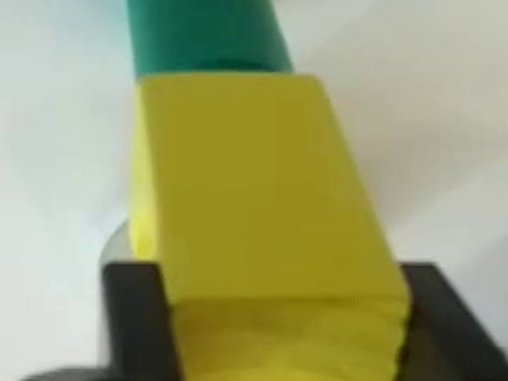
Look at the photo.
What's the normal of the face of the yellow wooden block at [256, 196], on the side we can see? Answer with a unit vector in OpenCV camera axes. (0.06, -0.83, -0.55)
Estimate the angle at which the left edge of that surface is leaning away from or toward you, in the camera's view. 7° toward
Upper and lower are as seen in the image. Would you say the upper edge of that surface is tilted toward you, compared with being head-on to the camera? no
